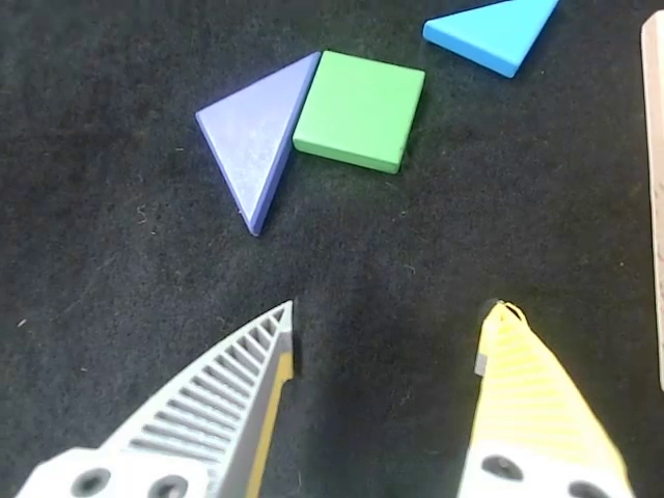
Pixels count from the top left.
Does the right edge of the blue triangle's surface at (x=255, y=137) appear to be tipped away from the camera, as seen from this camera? No
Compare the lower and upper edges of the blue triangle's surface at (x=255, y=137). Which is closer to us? Lower
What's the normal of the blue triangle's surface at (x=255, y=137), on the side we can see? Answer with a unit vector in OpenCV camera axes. x=-0.07, y=-0.18, z=-0.98
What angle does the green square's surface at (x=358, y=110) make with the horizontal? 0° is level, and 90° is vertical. 1°
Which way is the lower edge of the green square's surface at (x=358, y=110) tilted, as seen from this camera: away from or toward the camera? Toward
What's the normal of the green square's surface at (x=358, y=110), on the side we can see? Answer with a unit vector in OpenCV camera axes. x=-0.05, y=-0.17, z=-0.98
